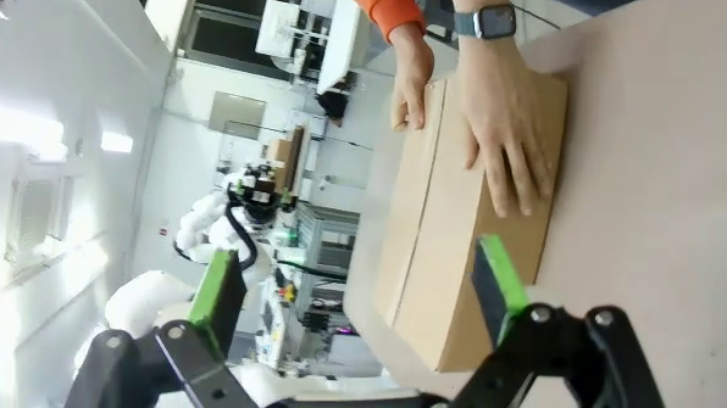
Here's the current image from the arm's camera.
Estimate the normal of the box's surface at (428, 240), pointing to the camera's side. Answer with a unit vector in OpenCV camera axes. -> [-0.93, -0.19, -0.30]
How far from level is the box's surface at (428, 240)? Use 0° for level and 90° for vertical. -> 1°
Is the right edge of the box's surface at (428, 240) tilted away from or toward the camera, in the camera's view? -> toward
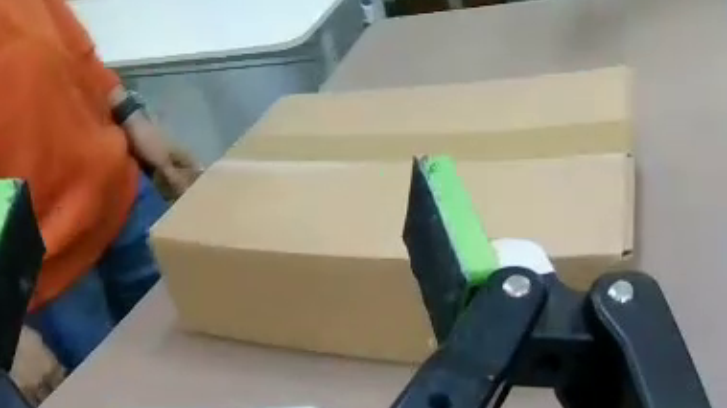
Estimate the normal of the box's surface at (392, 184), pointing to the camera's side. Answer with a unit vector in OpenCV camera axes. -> [-0.16, -0.83, -0.53]
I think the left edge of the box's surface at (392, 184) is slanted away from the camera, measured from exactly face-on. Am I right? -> yes
